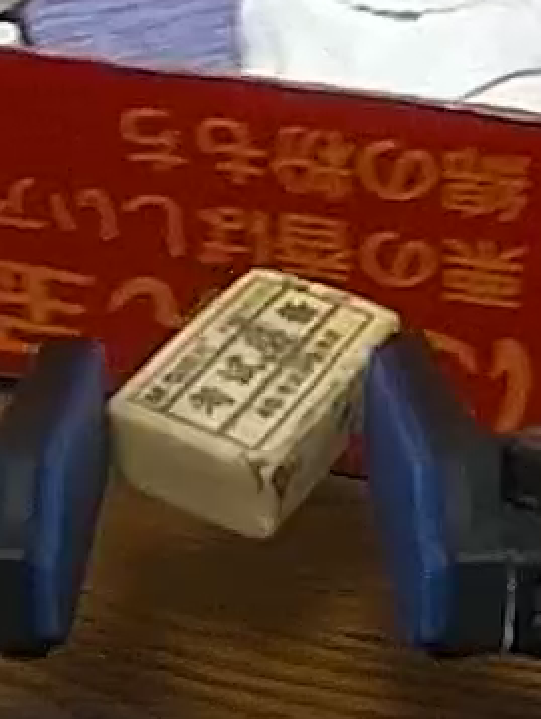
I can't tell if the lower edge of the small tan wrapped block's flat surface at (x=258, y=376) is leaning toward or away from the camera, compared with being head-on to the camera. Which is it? Toward.
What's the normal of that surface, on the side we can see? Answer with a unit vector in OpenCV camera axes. [0.01, -0.75, -0.66]
